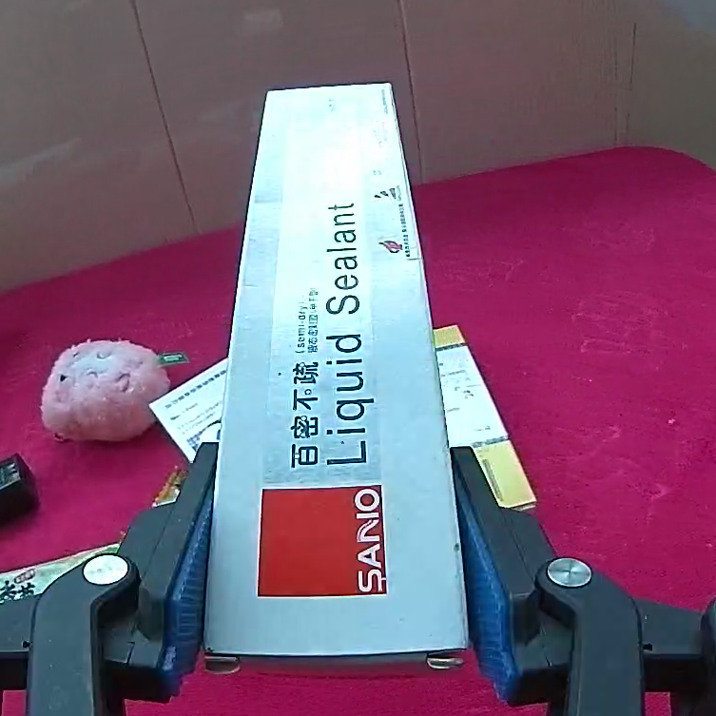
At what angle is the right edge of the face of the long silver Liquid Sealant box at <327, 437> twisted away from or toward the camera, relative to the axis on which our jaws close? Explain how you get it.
Normal (right, down, forward): (-0.06, -0.60, -0.80)
Line between the fingertips: (1.00, 0.00, 0.05)
Result: Toward the camera by 5 degrees.
